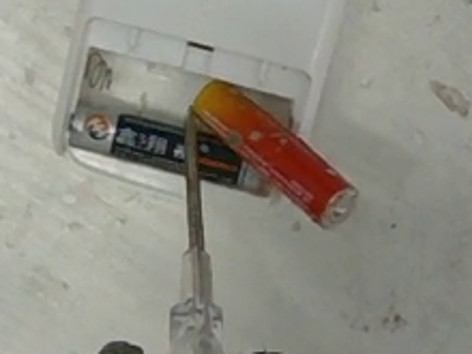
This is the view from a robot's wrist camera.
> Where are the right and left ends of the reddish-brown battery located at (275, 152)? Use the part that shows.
(346, 216) and (204, 88)
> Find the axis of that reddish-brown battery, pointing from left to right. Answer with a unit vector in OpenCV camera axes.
x=0.58, y=0.56, z=-0.59
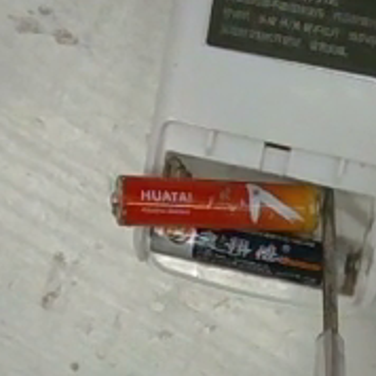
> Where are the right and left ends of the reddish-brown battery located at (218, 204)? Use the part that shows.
(321, 210) and (112, 199)
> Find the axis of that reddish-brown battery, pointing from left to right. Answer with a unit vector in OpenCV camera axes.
x=1.00, y=0.04, z=-0.02
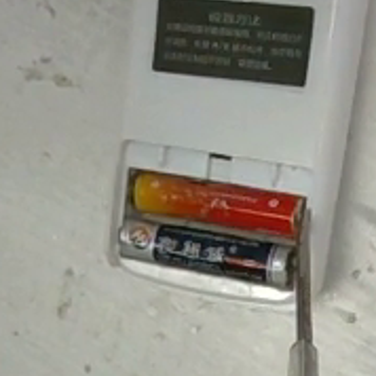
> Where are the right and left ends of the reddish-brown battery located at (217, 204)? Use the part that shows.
(301, 218) and (132, 190)
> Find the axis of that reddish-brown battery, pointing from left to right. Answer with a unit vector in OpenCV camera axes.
x=0.92, y=0.14, z=-0.36
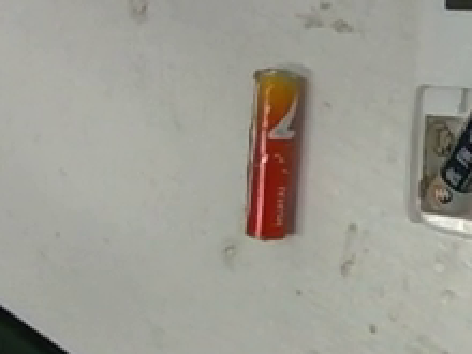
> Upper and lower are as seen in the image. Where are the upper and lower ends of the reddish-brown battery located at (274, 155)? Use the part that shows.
(281, 70) and (267, 238)
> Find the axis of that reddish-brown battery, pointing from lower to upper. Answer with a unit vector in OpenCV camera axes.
x=0.08, y=-0.99, z=-0.14
